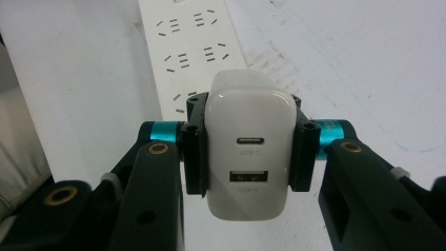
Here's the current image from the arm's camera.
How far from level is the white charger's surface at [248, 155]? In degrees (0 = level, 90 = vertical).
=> 37 degrees.
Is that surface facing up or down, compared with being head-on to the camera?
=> Down.
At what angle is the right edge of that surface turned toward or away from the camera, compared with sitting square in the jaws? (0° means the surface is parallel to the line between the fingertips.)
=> Toward the camera by 1 degree.
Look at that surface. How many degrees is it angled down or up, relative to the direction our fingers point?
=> Down by 2 degrees.
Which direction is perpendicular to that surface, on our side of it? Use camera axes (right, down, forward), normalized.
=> (0.00, 0.35, -0.94)
